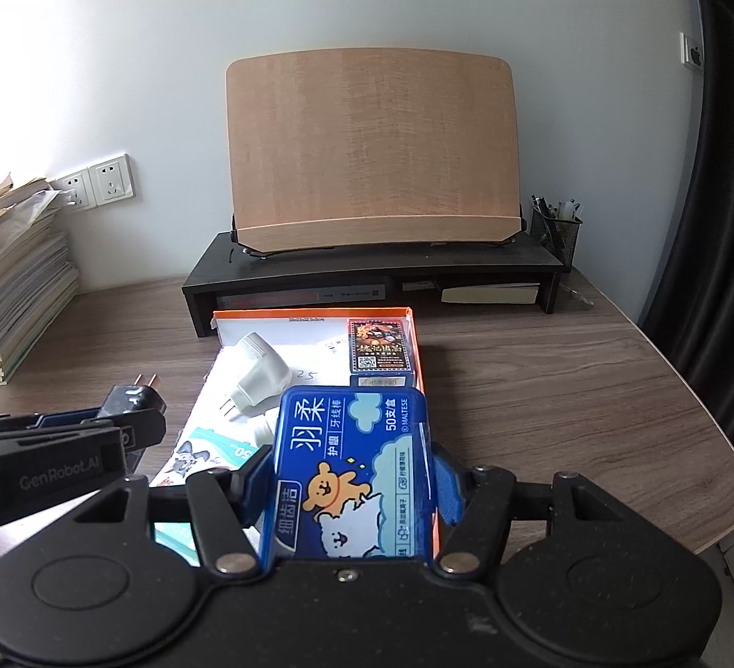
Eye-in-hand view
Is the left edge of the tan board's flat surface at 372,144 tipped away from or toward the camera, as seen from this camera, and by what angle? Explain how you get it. Normal (right, down, forward): (0.07, 0.33, -0.94)
Result: 5° toward the camera
